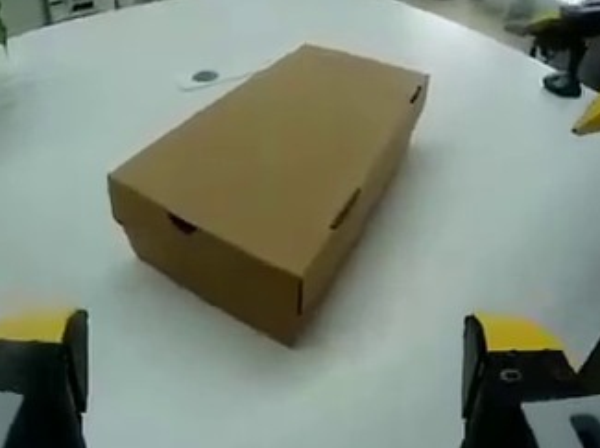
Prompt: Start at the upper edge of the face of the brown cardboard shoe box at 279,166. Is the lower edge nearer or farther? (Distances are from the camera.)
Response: Nearer

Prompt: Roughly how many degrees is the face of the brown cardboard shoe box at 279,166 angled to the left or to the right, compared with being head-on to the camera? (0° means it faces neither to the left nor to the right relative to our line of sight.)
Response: To the right by 1 degree

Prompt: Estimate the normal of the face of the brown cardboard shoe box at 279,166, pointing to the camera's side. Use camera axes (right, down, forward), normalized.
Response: [0.04, -0.68, -0.73]

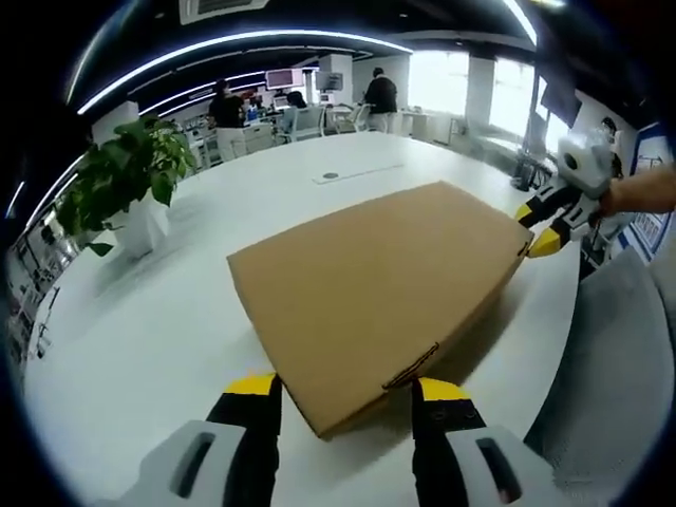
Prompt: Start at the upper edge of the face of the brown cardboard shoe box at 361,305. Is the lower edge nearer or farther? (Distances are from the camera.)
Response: Nearer

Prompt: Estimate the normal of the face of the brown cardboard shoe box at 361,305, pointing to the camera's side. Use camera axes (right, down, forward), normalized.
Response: [-0.05, -0.76, -0.65]

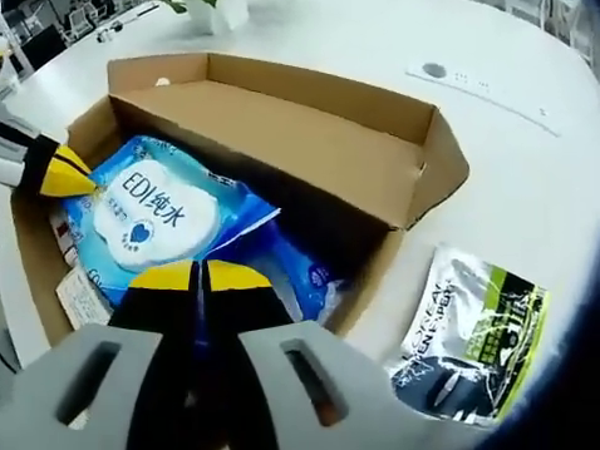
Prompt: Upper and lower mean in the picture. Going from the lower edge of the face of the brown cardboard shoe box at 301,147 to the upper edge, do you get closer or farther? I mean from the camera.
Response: Farther

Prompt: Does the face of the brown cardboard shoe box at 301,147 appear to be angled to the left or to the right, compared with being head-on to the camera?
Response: To the right

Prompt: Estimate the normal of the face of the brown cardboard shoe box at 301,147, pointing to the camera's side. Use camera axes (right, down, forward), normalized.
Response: [0.22, -0.75, -0.62]

